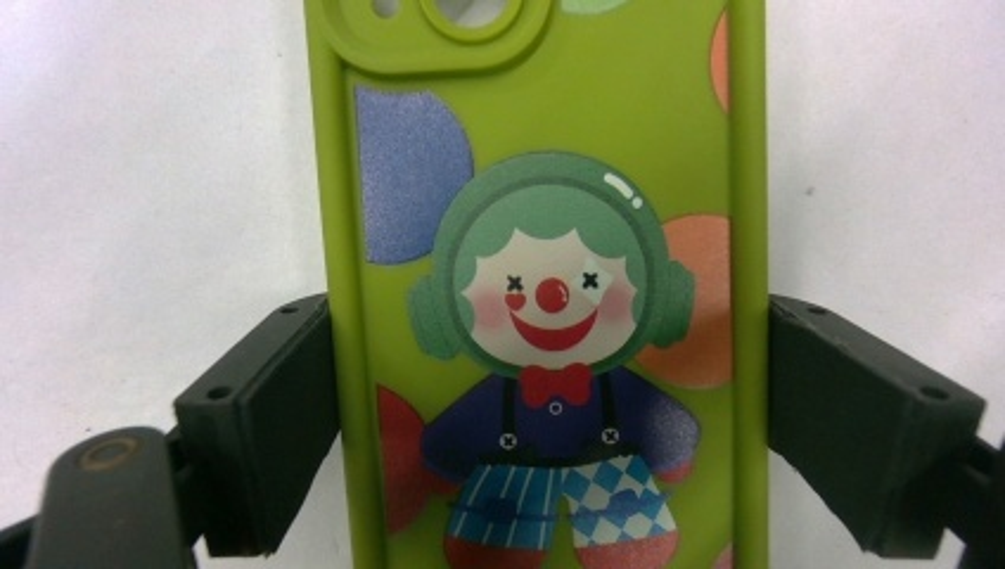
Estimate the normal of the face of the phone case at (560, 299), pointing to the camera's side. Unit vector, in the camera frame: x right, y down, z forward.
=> [-0.02, 0.10, -0.99]
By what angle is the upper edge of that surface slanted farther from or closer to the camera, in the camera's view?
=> 8° closer
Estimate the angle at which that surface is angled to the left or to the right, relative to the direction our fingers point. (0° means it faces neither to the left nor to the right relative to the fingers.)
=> 1° left
